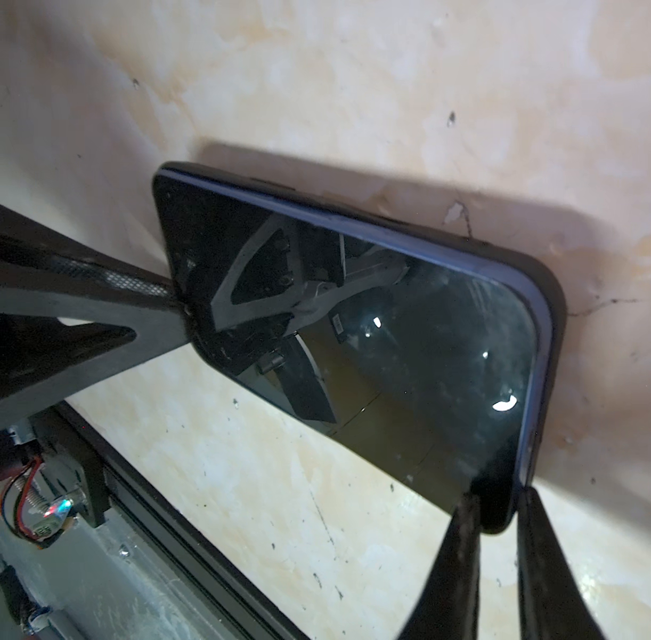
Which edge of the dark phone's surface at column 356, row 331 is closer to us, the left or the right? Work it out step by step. Normal (right, down, forward): (-0.76, 0.33, -0.57)
Result: the right edge
